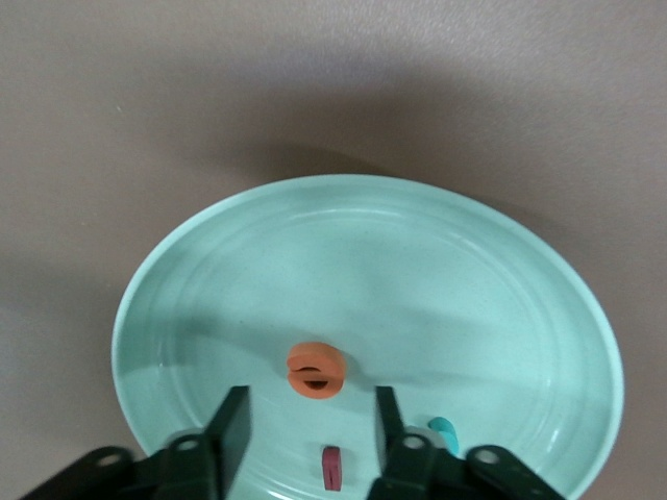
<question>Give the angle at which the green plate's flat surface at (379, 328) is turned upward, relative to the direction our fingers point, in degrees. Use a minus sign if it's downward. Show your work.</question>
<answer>Normal (right, down, forward): x=-0.12, y=0.41, z=-0.90
Fingers: x=0.01, y=-0.08, z=1.00
Result: -20</answer>
